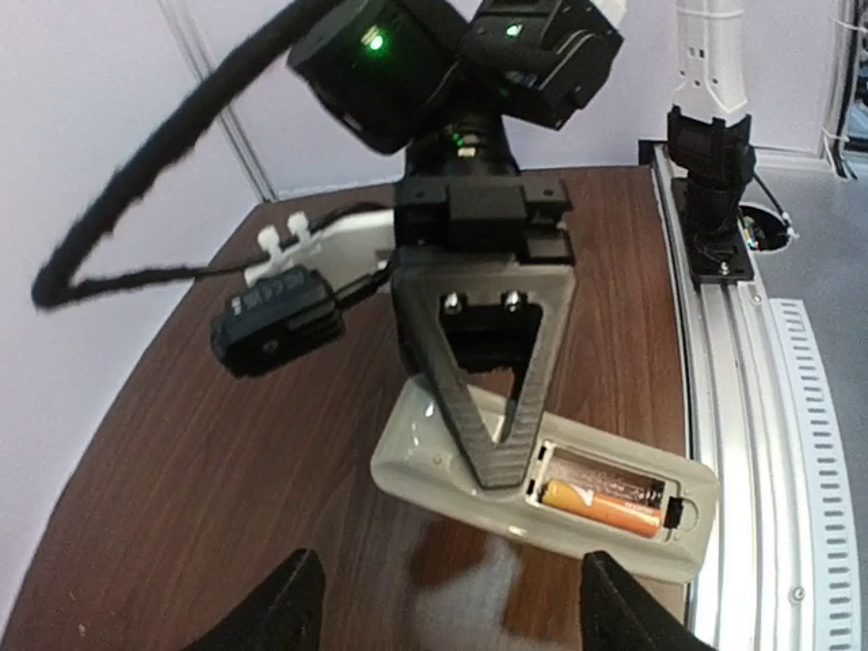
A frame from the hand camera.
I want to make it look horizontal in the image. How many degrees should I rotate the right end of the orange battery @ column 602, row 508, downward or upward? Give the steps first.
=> Ends: right column 661, row 526; left column 544, row 490
Result: turn it up by 17°
